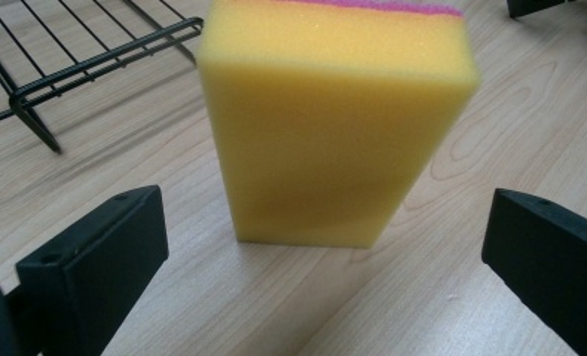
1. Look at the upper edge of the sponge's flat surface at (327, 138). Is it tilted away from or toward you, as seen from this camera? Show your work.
Normal (right, down, forward): [-0.05, 0.83, -0.56]
Result: toward
